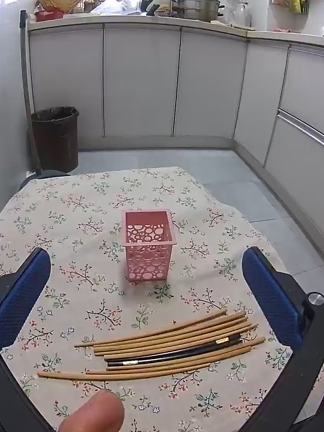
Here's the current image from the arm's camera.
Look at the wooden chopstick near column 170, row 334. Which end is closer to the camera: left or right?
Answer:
Left
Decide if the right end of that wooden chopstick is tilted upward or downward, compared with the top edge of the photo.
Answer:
Up
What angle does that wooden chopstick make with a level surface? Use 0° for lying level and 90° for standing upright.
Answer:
2 degrees
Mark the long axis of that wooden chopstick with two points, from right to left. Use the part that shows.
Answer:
column 245, row 311 and column 93, row 347
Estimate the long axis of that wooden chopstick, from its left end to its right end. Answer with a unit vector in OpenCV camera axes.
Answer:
[0.96, -0.15, 0.22]
